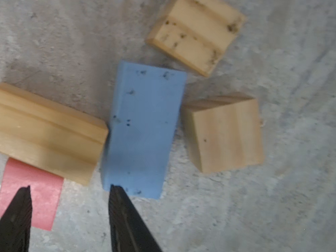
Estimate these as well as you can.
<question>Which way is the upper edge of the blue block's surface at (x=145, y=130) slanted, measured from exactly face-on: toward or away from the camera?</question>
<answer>Toward the camera</answer>
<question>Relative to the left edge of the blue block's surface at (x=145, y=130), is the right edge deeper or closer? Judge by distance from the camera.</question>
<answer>Deeper</answer>
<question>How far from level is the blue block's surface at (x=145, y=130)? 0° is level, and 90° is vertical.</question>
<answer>0°</answer>
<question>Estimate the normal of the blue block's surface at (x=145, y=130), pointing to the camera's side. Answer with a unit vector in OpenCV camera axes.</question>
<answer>(0.34, 0.35, -0.87)</answer>
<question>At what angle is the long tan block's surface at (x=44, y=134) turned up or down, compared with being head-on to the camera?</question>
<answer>Down by 21°</answer>
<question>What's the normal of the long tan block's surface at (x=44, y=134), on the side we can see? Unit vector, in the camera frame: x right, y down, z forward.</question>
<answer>(0.37, 0.32, -0.87)</answer>
